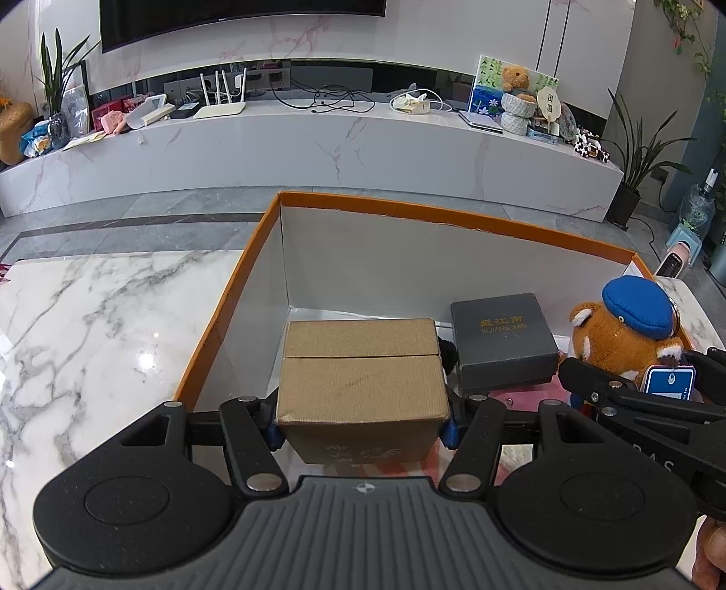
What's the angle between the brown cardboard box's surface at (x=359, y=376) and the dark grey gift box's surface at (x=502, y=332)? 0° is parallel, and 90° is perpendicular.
14°
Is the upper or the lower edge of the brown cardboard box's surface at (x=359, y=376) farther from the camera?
upper
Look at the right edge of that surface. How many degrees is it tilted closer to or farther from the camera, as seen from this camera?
closer by 2°
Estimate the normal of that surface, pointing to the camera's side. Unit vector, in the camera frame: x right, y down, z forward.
(-0.03, -0.67, -0.74)
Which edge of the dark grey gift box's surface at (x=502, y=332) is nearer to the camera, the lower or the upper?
lower
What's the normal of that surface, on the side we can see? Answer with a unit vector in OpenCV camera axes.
(-0.22, -0.76, -0.61)
